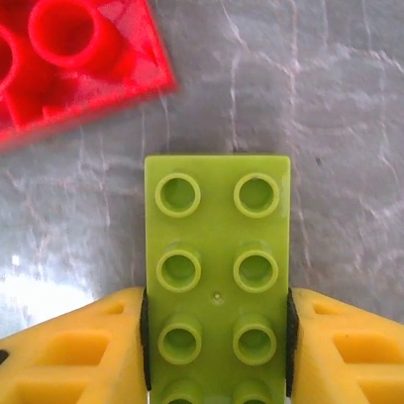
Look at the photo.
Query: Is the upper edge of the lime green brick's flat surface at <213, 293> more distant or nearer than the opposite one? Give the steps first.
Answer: Normal (right, down, forward): (-0.04, 0.12, -0.99)
Result: nearer
